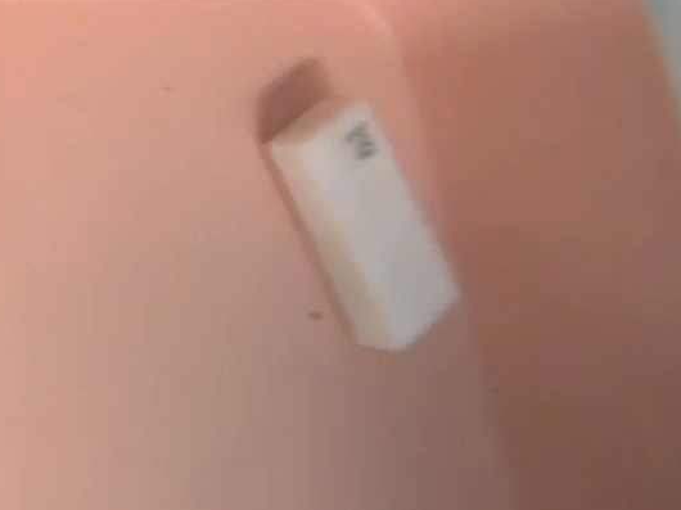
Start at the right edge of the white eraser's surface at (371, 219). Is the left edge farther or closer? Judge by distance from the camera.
Closer.
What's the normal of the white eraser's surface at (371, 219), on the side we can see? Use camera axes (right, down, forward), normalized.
[0.87, 0.00, -0.50]
